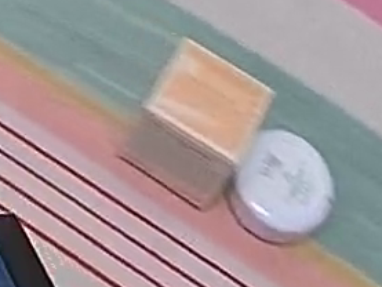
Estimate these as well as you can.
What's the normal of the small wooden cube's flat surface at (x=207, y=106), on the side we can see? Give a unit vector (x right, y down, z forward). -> x=0.34, y=-0.50, z=-0.80
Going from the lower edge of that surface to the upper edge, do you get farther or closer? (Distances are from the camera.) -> farther
